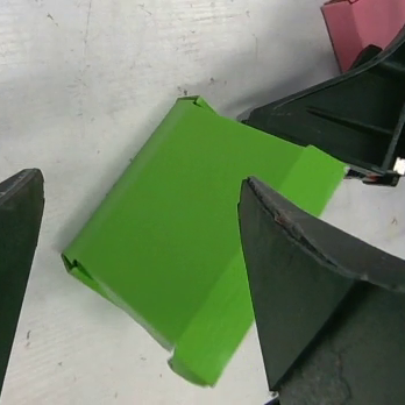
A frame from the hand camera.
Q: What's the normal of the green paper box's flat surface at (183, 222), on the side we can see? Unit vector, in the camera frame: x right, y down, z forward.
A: x=-0.37, y=-0.49, z=-0.79
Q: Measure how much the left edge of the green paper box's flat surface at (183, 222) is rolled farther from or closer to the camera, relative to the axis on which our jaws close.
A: 26° farther.
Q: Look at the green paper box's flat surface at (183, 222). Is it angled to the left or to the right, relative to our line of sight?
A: Left.
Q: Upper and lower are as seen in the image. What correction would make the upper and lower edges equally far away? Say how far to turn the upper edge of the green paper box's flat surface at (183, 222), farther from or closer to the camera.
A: Turn it 30° closer to the camera.
